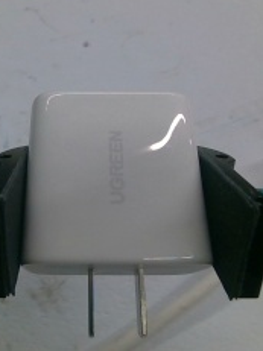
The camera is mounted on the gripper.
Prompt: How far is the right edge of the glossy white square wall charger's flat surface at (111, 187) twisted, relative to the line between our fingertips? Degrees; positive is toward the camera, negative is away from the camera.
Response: 0

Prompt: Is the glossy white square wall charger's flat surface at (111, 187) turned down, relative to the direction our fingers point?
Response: No

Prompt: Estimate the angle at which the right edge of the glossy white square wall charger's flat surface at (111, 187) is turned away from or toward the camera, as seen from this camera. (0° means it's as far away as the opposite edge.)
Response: 5° away

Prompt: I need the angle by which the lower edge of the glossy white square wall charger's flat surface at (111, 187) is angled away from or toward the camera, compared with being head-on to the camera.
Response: 20° toward

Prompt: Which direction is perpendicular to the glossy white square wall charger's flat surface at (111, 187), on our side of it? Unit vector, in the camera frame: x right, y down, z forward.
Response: [0.14, -0.37, -0.92]

